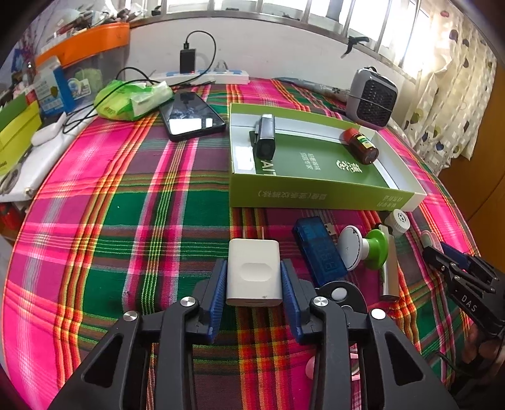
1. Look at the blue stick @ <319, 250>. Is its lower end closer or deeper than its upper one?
closer
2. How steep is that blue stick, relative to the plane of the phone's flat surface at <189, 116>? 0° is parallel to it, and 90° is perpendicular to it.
0°
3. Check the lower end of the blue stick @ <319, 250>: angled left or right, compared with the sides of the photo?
right
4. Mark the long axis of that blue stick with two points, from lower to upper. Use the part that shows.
<332, 284> and <305, 216>
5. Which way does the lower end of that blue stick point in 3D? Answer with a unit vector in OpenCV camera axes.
[0.22, 0.78, -0.59]
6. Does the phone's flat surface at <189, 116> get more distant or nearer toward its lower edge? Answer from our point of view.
nearer
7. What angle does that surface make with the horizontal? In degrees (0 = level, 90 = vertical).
1°
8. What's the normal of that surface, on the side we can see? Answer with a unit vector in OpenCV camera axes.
[0.14, -0.62, -0.77]
